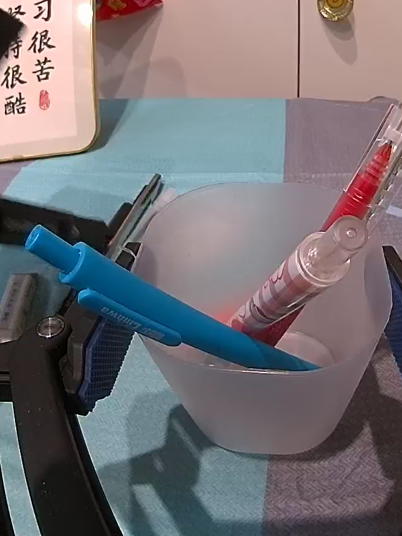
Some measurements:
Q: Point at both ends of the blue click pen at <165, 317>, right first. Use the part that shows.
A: <314, 375> and <25, 240>
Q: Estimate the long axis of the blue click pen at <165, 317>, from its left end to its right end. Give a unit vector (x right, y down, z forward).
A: (0.72, 0.43, 0.54)
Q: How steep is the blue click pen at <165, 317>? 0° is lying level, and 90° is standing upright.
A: 50°.
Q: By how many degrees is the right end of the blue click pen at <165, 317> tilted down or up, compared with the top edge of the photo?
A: 25° down.
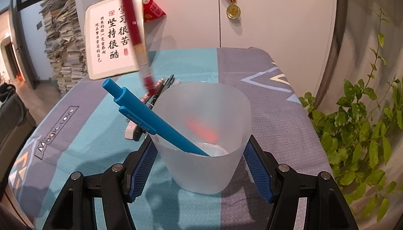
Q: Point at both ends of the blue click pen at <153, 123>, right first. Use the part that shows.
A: <206, 159> and <103, 82>
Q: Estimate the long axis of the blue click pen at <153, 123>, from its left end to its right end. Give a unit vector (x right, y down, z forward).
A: (0.52, 0.53, 0.67)
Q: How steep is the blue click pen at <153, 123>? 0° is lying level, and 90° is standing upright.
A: 61°.
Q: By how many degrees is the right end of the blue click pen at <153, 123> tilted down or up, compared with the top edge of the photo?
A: 37° down.
